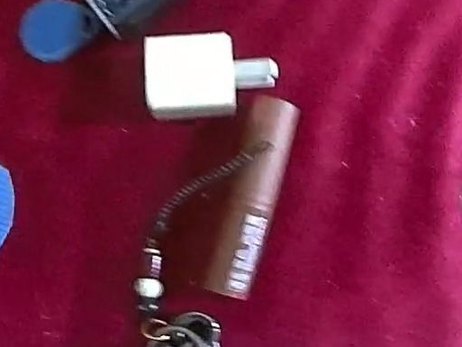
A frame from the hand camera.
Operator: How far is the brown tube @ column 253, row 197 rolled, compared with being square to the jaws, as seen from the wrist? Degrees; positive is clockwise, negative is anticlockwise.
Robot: 19
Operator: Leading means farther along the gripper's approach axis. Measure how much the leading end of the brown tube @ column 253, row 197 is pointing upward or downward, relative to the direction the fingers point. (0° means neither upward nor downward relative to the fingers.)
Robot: Upward by 51°
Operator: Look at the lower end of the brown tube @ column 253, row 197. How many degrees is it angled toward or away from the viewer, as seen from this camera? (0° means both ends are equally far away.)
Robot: Toward the viewer by 4°
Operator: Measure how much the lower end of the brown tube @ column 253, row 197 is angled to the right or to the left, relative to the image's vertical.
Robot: To the left by 15°
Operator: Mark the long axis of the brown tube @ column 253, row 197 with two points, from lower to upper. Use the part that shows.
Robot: column 225, row 296 and column 279, row 97
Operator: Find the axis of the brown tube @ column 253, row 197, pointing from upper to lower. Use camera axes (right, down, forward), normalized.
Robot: (-0.26, 0.96, -0.11)
